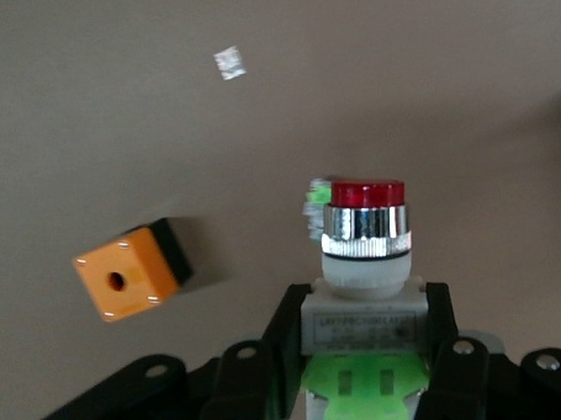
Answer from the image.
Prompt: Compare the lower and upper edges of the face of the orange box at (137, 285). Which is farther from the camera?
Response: lower

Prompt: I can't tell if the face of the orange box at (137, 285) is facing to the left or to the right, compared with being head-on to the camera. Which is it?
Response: left

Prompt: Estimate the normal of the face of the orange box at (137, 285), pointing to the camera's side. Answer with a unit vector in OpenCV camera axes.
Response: x=-0.38, y=0.33, z=-0.86

